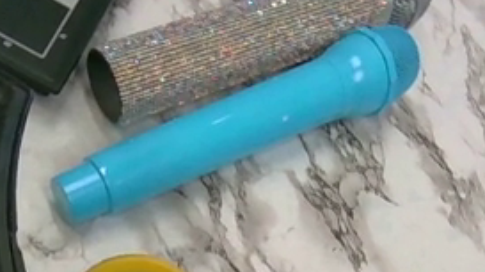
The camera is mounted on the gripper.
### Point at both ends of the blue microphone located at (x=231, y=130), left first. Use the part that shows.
(x=57, y=208) and (x=417, y=48)

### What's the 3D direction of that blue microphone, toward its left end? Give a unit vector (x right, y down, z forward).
x=-0.81, y=0.34, z=-0.47

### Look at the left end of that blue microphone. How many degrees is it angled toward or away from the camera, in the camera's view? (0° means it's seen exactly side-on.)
29° toward.

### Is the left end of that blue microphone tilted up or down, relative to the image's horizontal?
Down.

